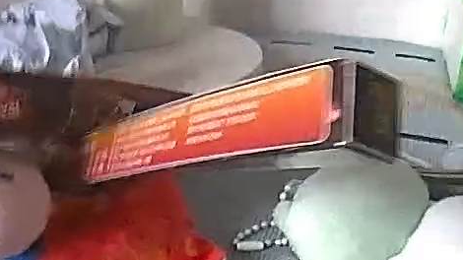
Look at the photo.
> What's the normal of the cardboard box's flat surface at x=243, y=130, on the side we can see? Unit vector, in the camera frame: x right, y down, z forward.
[-0.73, -0.29, -0.62]
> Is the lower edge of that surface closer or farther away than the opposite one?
closer
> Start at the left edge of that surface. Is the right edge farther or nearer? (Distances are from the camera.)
nearer
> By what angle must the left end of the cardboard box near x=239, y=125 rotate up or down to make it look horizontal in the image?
turn it 10° up
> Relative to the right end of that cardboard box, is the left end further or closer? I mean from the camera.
further
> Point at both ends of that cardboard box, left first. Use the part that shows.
x=78, y=159 and x=401, y=105
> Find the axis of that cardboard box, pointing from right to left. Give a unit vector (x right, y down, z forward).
[-0.68, 0.12, 0.72]
